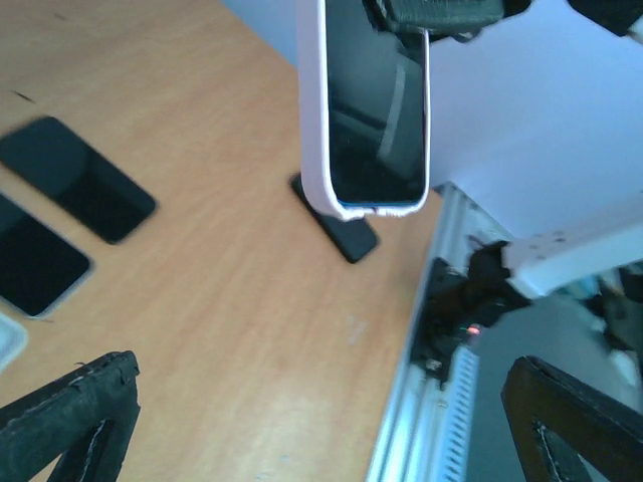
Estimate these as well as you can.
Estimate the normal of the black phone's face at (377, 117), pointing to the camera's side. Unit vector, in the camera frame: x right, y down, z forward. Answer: [0.70, 0.04, -0.72]
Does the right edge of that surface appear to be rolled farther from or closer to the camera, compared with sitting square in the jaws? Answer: Farther from the camera
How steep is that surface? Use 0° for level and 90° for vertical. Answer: 30°
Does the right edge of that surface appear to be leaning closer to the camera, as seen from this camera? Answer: No
